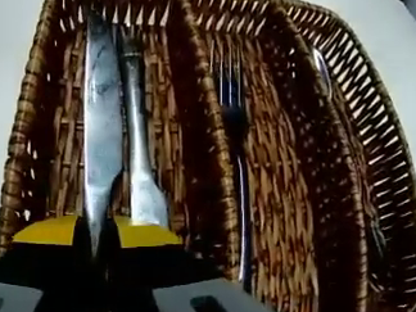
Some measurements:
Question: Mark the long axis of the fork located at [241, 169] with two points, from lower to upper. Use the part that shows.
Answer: [242, 292] and [219, 46]

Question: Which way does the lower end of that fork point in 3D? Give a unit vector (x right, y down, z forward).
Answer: [0.08, 0.92, -0.38]

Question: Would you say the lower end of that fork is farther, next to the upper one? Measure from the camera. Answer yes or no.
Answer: no

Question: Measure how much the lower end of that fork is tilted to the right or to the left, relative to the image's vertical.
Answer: 5° right

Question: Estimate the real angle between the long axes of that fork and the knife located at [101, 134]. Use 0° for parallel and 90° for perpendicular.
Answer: 7°

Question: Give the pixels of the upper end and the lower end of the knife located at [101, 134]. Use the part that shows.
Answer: [103, 10] and [97, 257]

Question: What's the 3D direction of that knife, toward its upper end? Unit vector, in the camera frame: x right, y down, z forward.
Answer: [-0.13, -0.95, 0.28]

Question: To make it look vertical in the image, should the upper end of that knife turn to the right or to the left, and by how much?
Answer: turn it 1° left

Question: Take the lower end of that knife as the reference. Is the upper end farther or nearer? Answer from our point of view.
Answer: farther

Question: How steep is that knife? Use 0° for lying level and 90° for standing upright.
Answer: 5°

